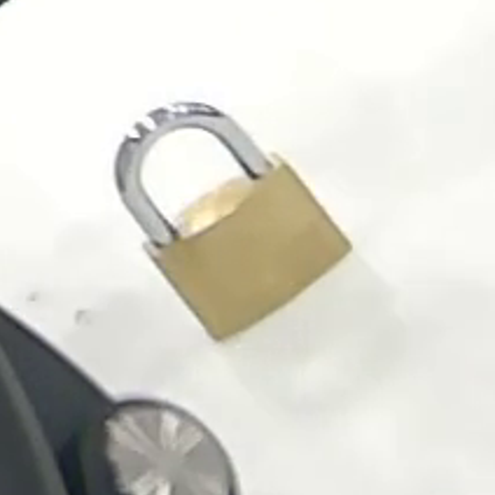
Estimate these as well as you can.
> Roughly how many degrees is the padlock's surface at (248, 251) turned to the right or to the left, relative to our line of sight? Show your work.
Normal (right, down, forward): [0.33, 0.32, -0.89]
Result: 20 degrees right
